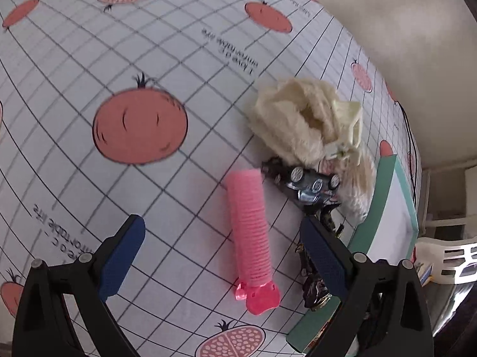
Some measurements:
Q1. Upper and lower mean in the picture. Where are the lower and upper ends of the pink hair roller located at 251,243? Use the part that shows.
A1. 258,314 and 241,170

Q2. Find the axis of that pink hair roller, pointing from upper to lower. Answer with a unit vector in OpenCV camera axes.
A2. (0.14, 0.99, -0.06)

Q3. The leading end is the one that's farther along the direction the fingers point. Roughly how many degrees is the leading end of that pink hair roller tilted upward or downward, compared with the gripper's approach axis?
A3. Up by 66°.

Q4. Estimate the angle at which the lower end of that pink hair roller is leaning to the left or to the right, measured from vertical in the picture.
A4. Right by 7°.

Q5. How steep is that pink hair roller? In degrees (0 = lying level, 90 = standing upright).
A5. 2°.

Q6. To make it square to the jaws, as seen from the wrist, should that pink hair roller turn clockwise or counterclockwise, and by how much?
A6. Turn it CW by 8°.

